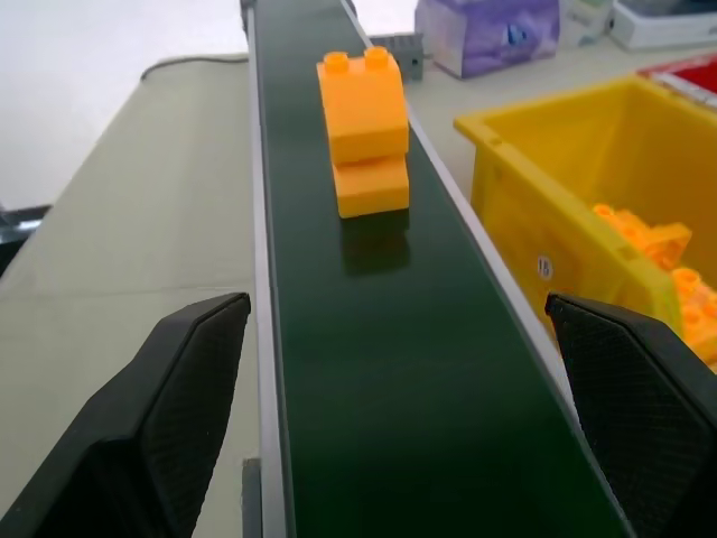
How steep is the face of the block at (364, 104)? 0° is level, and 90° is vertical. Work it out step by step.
Normal (right, down, forward): [0.05, 0.19, -0.98]
Up: [-0.05, -0.72, -0.69]
Result: 57 degrees.

